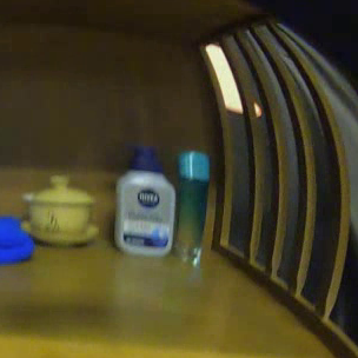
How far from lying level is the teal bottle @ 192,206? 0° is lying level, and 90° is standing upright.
87 deg
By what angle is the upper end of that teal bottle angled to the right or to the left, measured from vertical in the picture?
right by 3 deg
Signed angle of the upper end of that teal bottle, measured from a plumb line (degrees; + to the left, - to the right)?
3
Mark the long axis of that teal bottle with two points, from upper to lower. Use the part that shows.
193,150 and 186,263
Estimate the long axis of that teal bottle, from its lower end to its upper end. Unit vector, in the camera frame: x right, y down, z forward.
x=0.10, y=-0.99, z=-0.07
